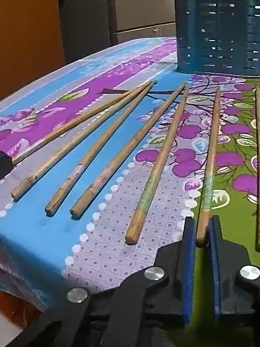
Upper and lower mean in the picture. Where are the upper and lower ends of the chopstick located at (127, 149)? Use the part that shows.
(186, 84) and (72, 218)
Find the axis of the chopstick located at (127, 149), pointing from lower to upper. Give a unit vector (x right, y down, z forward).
(0.45, -0.61, 0.64)
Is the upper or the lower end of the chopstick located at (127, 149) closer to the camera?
the lower end
